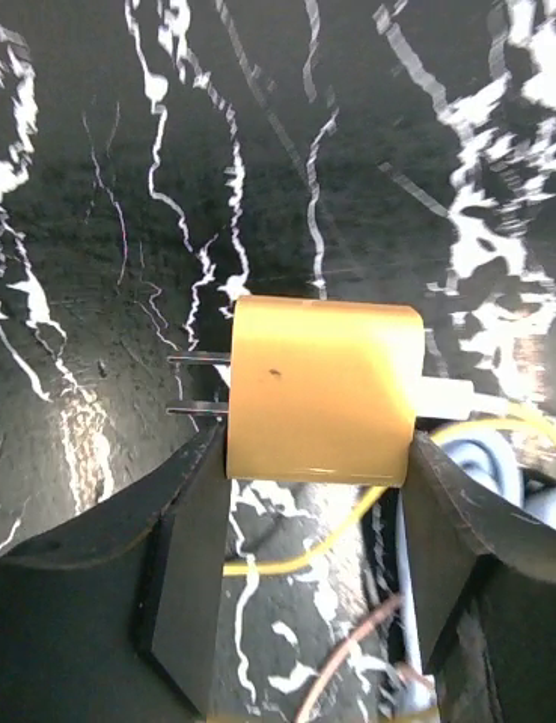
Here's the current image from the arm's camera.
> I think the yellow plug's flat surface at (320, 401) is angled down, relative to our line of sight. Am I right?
yes
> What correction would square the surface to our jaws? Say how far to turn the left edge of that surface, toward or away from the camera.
turn it away from the camera by 5 degrees
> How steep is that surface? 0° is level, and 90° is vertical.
9 degrees
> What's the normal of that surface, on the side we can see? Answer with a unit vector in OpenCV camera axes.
x=0.00, y=0.24, z=-0.97
